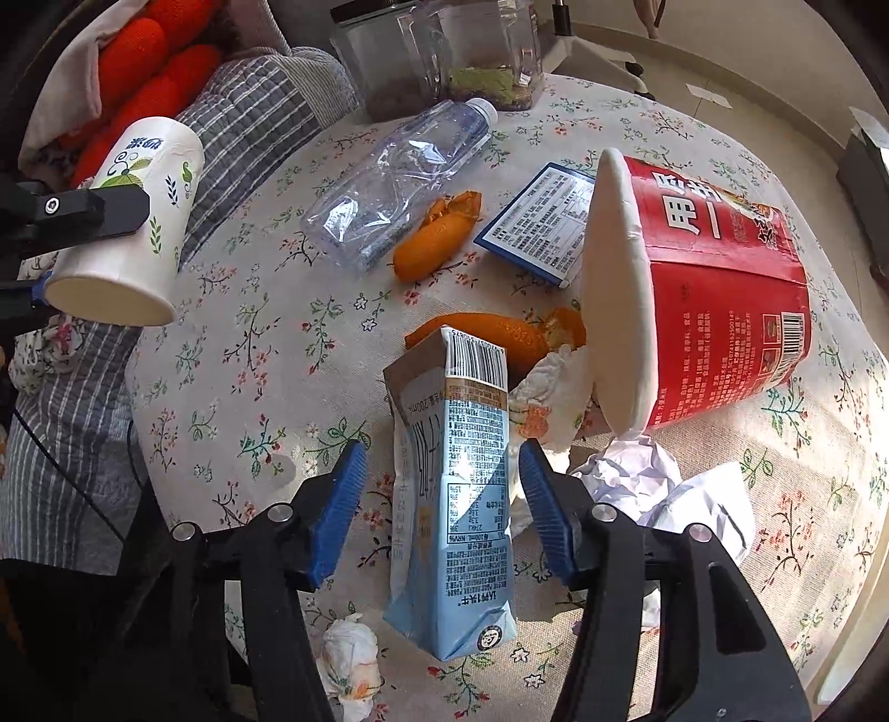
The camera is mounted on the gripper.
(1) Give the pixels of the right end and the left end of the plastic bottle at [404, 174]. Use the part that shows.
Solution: [488, 102] and [329, 255]
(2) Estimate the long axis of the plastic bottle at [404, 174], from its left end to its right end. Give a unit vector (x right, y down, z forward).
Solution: [0.56, -0.81, 0.18]
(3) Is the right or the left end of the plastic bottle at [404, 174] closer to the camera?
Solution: left
